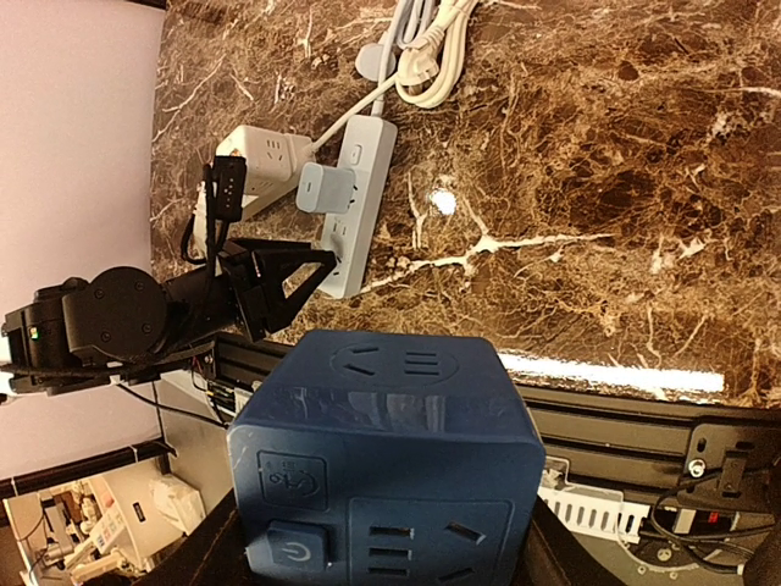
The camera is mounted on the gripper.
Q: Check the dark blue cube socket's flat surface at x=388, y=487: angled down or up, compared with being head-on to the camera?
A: down
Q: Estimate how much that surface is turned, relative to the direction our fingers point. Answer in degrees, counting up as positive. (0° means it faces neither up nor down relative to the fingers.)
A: 15
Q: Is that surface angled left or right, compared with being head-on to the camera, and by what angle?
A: 4 degrees left
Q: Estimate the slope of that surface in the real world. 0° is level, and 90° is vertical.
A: 34 degrees
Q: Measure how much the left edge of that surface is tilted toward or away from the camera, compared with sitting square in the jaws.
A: 4 degrees away
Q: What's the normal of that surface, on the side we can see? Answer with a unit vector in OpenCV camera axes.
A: x=-0.05, y=0.17, z=-0.98
